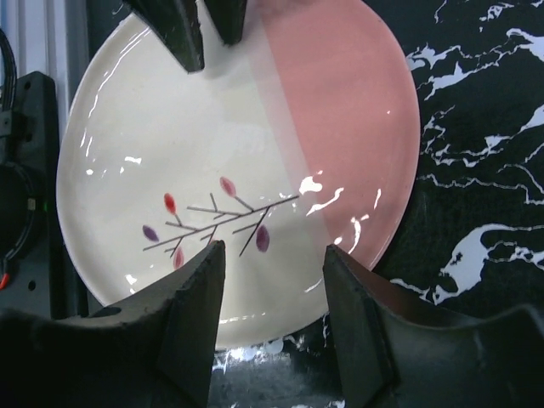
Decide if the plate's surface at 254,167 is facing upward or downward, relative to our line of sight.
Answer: upward
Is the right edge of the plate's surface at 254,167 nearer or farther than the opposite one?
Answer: nearer
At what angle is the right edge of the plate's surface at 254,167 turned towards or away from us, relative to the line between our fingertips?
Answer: 17° towards us
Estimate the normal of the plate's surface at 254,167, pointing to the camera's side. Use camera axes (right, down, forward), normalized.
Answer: x=-0.30, y=-0.15, z=-0.94
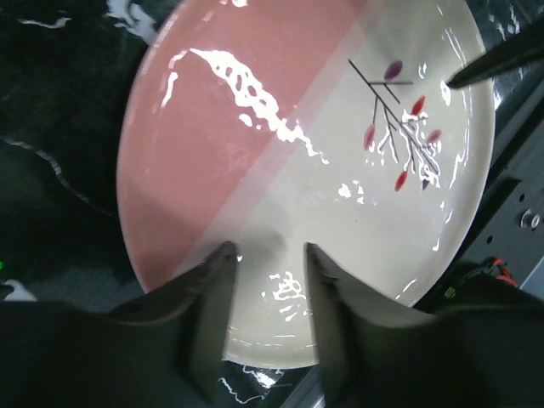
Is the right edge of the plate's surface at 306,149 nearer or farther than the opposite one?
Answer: farther
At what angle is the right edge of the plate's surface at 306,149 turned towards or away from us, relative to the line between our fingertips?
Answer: 25° away from us
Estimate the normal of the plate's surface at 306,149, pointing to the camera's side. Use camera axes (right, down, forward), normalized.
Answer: x=0.42, y=0.28, z=-0.86
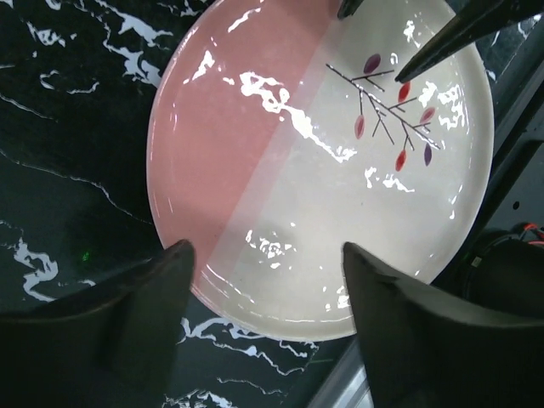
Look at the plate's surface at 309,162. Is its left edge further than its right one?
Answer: no
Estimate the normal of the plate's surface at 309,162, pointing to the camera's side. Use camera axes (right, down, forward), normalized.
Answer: x=0.30, y=0.23, z=-0.93
